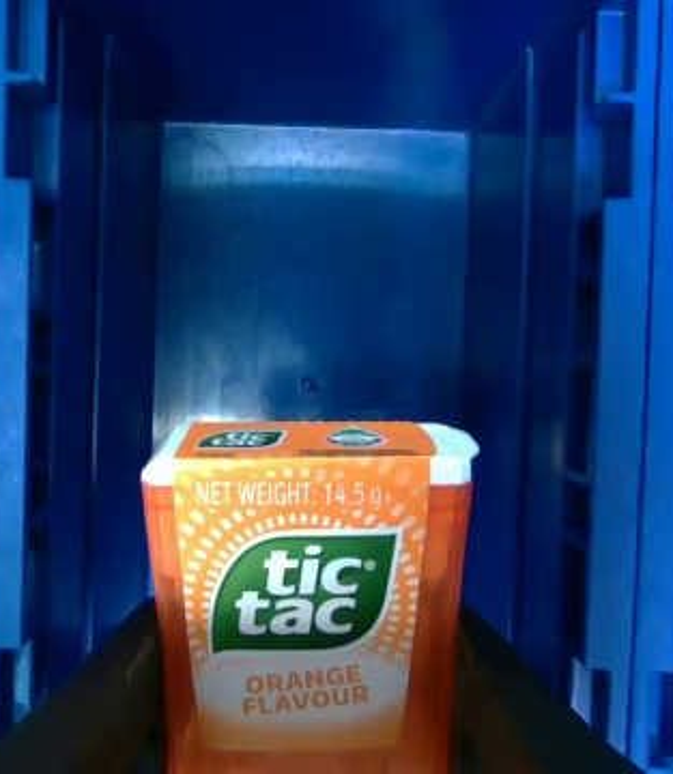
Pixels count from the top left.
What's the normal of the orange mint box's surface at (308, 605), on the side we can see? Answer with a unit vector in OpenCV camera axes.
[0.06, 0.22, -0.97]

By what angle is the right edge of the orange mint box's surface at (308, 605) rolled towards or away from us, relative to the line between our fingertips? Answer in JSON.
{"direction": "away", "degrees": 4}

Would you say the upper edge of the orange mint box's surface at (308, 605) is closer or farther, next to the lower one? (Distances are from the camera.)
Closer

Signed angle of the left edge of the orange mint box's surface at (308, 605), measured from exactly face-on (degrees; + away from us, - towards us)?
-1

